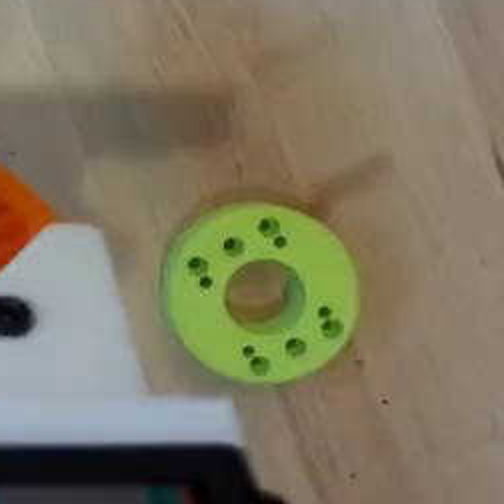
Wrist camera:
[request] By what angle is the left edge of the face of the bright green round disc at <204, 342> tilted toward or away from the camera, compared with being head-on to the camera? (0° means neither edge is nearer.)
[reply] toward the camera by 15°
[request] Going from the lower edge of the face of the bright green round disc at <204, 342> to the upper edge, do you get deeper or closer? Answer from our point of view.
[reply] closer
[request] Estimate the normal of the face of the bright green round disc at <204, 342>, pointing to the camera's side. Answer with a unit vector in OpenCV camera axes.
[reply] (0.31, 0.20, -0.93)
